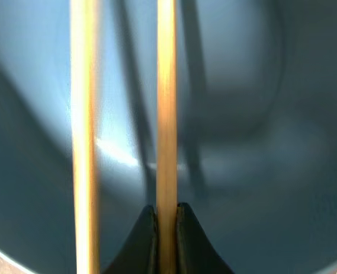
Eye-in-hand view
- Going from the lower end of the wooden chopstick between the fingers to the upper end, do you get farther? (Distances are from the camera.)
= Yep
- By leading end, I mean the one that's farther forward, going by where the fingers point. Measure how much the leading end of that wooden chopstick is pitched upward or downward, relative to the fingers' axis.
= 58 degrees upward
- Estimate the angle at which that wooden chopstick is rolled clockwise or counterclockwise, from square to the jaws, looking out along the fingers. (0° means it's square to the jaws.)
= 1 degree counterclockwise
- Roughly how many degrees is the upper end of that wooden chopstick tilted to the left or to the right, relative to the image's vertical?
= 0 degrees
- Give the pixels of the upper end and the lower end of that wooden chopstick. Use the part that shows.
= (166, 0) and (168, 273)
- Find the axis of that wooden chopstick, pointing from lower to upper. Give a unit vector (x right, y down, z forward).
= (-0.01, -0.99, 0.13)
